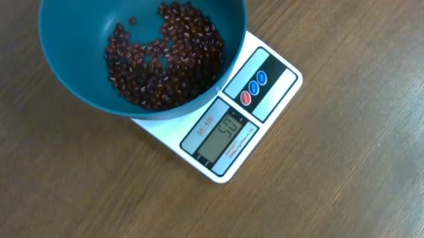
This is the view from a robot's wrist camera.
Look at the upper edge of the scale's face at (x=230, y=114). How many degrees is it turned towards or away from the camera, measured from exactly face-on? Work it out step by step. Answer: Normal (right, down, forward): x=-0.02, y=-0.25, z=-0.97
Result: away by 15°
